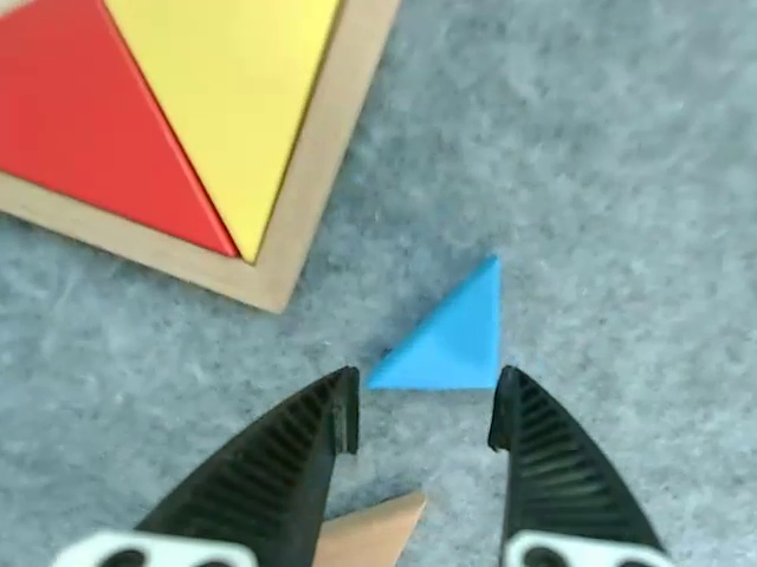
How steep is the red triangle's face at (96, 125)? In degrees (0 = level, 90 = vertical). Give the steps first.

Normal (right, down, forward): x=-0.06, y=0.28, z=-0.96
Up: x=-0.04, y=0.28, z=-0.96
Result: 1 degree

